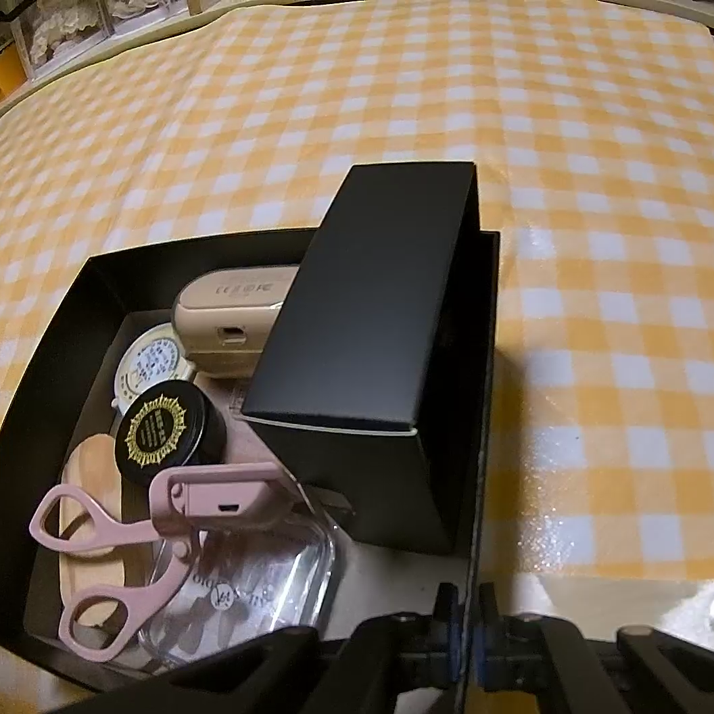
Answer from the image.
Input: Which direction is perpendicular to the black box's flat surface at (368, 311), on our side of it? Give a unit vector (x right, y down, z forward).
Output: [-0.23, -0.57, -0.78]
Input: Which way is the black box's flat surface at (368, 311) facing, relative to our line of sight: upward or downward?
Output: up
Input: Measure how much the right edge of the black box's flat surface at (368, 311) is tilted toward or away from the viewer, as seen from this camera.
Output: toward by 16 deg
